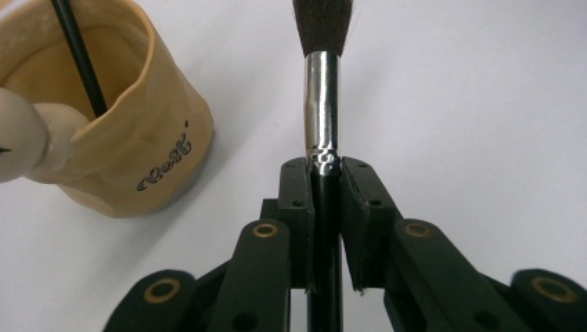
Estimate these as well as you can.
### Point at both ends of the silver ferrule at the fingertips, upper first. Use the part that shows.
(321, 51) and (321, 175)

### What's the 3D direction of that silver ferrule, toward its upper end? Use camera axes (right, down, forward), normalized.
[0.01, -0.99, 0.13]

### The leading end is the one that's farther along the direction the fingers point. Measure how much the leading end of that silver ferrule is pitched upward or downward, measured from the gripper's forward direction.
up by 65 degrees

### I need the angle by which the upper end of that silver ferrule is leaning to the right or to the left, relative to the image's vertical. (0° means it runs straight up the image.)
0 degrees

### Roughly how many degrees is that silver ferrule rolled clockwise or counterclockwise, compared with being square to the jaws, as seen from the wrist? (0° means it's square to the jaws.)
CW by 1 degree

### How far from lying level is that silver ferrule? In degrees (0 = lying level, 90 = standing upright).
10 degrees

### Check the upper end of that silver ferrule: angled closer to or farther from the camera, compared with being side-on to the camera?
farther

